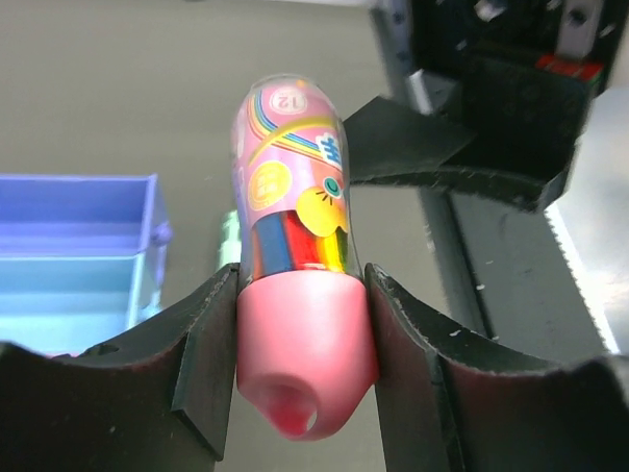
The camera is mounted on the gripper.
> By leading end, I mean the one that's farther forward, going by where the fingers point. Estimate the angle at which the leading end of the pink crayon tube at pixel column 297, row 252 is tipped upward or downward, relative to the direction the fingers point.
up by 7°
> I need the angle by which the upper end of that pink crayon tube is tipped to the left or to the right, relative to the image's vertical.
left by 5°
